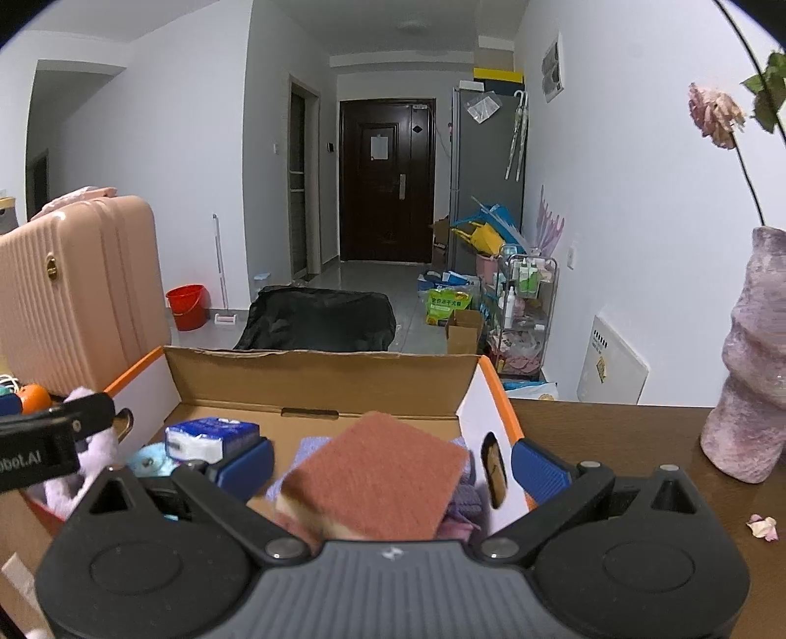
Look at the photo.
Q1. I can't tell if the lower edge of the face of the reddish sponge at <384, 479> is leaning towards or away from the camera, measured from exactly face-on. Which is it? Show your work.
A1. Normal (right, down, forward): [0.21, -0.95, -0.21]
Result: Towards

